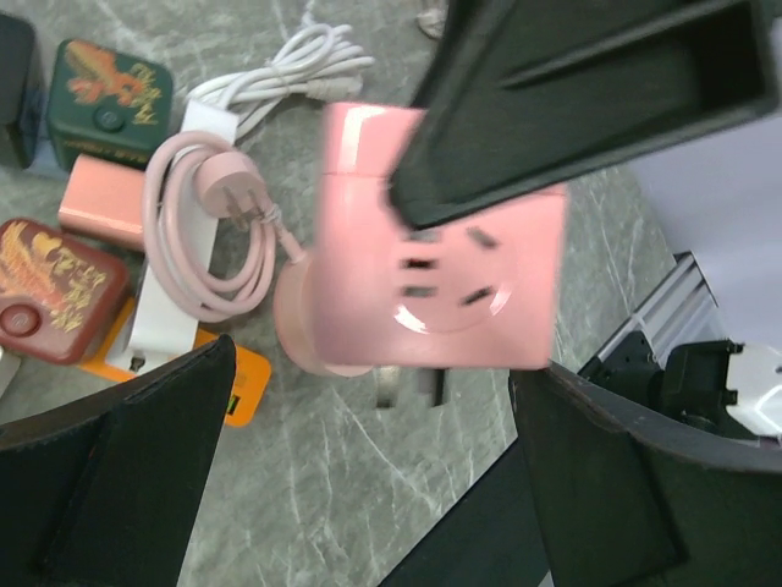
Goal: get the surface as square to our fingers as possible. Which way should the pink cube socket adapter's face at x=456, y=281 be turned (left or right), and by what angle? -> turn it left by 10 degrees
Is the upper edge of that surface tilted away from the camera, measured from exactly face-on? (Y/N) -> N
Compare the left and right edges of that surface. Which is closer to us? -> left
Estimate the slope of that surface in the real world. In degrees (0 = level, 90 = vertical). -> 31 degrees
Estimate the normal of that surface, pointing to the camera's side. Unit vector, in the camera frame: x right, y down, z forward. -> x=0.12, y=0.19, z=-0.97
